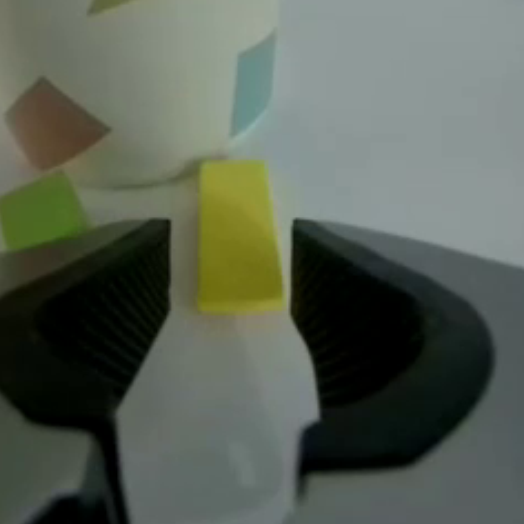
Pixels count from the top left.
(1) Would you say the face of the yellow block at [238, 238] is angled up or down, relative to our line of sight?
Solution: up
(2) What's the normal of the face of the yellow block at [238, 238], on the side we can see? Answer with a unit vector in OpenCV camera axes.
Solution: x=0.02, y=-0.37, z=-0.93
